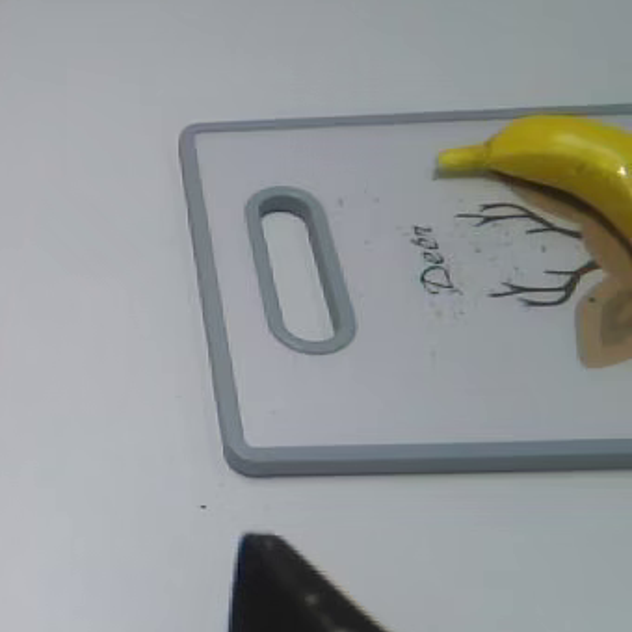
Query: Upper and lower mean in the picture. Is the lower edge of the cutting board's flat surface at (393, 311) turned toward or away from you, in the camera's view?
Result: toward
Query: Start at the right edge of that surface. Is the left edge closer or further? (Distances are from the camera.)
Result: closer
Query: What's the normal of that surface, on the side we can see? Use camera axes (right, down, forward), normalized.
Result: (0.18, -0.66, -0.73)
